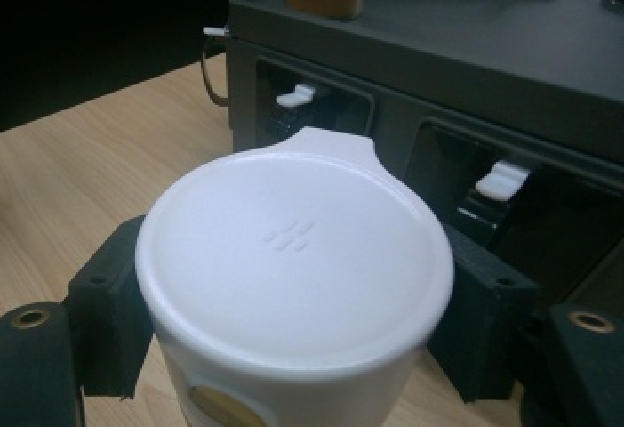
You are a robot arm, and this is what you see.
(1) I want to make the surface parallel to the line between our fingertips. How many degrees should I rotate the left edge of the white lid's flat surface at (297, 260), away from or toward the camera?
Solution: 0°
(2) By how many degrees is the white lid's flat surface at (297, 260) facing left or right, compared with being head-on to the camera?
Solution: Right by 7°
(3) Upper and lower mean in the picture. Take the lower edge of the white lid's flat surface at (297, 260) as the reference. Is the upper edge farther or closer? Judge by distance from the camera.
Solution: Farther
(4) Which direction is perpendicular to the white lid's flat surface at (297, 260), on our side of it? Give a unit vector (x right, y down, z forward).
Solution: [0.12, -0.70, -0.71]
